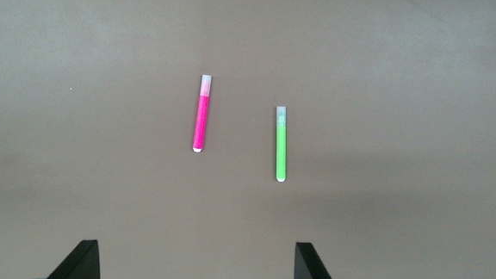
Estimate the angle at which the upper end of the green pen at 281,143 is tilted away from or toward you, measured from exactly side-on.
Toward by 9 degrees.
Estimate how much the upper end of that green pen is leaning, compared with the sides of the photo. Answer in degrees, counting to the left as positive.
0
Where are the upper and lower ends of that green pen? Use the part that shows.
281,106 and 280,181
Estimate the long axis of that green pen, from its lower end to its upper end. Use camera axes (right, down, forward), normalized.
x=-0.01, y=-0.99, z=-0.14
